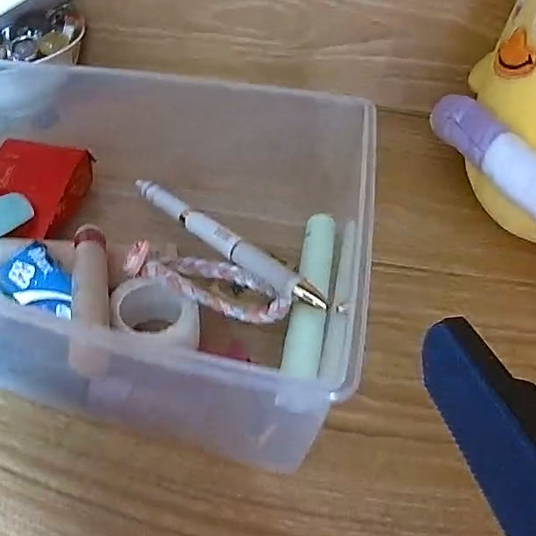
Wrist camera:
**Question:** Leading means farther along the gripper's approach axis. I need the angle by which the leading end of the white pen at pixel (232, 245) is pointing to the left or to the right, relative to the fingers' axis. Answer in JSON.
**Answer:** {"direction": "left", "degrees": 37}

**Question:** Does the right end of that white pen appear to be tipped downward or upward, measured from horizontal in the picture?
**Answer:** down

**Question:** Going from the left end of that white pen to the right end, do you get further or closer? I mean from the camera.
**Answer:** closer

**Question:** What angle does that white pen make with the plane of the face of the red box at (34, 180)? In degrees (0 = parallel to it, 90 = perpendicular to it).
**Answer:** 20 degrees

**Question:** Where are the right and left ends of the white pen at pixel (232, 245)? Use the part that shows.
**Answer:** (328, 306) and (136, 182)

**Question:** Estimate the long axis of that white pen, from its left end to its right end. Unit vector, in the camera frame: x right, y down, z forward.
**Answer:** x=0.69, y=0.45, z=-0.57

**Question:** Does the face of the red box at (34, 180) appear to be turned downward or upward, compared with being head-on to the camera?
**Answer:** up

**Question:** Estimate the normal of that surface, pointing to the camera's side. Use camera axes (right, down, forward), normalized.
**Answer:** x=0.06, y=-0.45, z=-0.89

